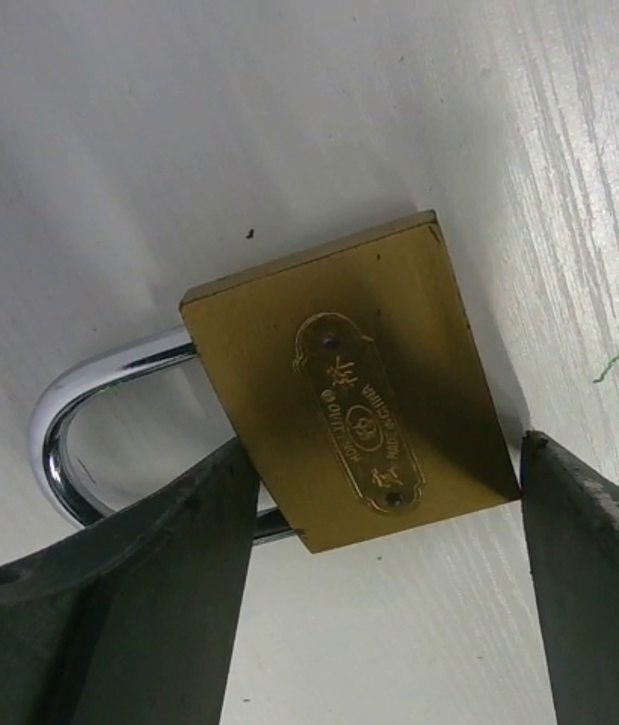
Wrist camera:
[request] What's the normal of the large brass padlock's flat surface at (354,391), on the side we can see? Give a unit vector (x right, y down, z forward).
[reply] [-0.10, 0.46, -0.88]
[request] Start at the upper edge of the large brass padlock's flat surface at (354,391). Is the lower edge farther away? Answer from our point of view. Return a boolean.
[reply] True
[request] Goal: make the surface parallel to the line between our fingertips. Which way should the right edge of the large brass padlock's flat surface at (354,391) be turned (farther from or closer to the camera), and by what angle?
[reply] 0 degrees
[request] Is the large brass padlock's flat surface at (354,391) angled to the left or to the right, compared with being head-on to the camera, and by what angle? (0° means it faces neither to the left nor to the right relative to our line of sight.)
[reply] 3 degrees to the left
